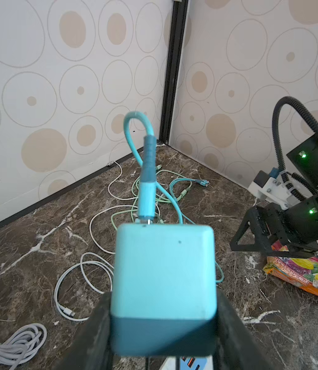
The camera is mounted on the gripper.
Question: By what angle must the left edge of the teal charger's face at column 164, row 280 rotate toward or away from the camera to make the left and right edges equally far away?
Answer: turn it 1° away from the camera

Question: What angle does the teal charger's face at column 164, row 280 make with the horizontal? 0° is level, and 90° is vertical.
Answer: 34°

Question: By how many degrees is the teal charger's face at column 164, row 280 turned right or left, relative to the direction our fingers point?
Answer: 0°

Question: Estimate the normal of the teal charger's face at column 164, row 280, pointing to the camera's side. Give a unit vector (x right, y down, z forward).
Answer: [-0.01, -0.26, -0.97]

